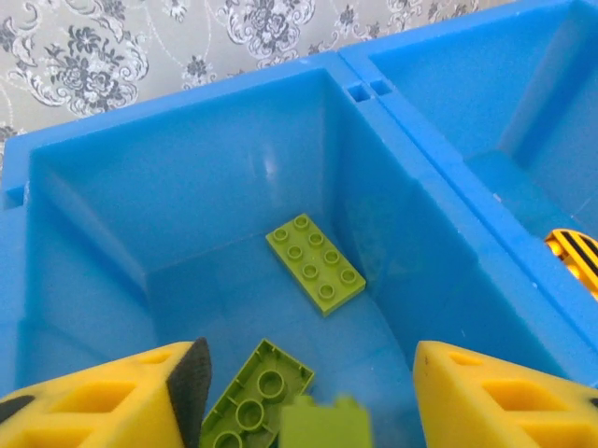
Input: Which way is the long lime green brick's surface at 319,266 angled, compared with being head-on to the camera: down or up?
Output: Up
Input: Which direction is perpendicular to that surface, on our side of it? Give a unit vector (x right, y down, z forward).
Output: (-0.09, -0.56, -0.82)
